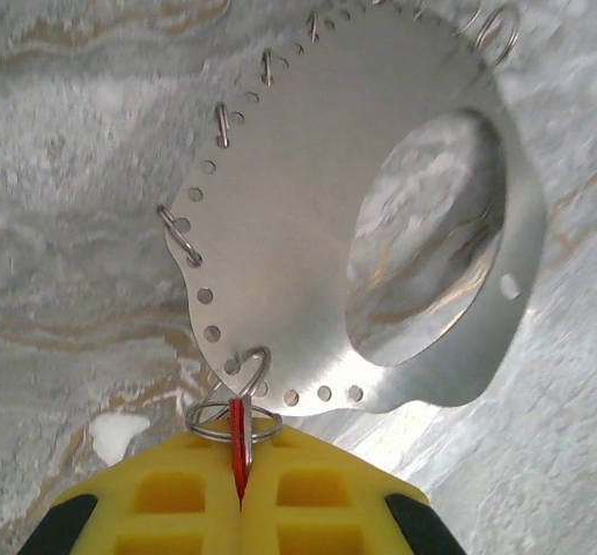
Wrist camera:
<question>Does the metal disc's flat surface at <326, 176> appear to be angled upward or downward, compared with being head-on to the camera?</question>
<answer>up</answer>
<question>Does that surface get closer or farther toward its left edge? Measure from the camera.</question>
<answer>closer</answer>
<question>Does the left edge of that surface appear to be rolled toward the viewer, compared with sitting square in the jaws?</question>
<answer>yes</answer>
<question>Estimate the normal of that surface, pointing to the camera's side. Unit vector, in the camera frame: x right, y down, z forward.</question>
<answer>(0.53, -0.08, -0.84)</answer>
